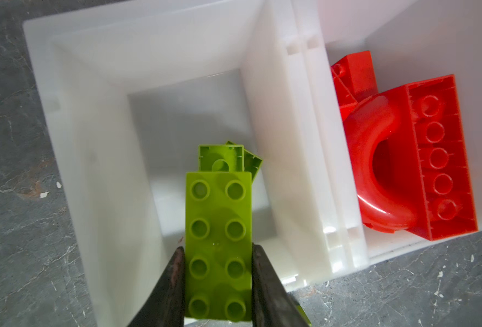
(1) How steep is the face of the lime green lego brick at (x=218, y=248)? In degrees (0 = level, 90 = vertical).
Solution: 10 deg
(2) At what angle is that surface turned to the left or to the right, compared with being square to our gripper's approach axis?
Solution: 6 deg left
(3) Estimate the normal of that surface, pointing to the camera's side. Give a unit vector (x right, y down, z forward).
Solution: [0.04, -0.08, -1.00]
